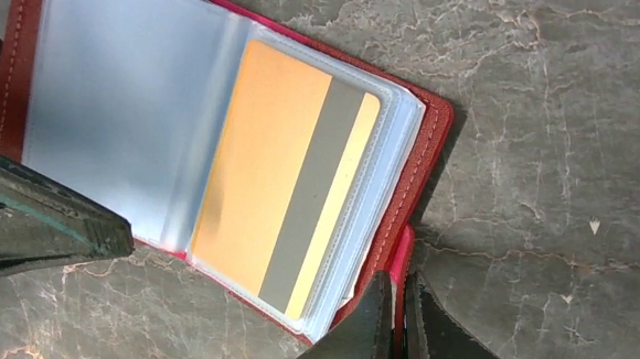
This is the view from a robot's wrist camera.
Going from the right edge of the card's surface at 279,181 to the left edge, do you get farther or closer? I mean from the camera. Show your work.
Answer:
Normal (right, down, forward): [-0.53, 0.06, -0.84]
Result: farther
